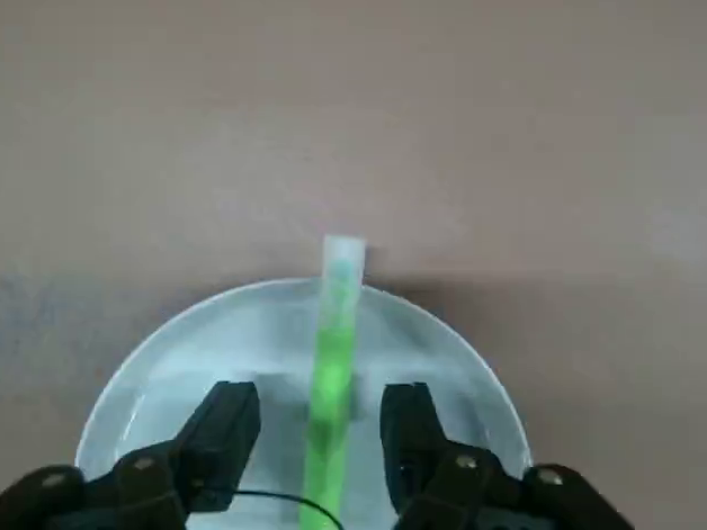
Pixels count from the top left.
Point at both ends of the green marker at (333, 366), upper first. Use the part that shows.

(344, 237) and (320, 514)

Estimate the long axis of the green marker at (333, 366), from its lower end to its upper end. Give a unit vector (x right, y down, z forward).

x=0.09, y=-0.99, z=-0.05

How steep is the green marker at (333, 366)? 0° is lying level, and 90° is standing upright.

3°

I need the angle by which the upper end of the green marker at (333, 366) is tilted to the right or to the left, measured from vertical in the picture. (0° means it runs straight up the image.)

5° right

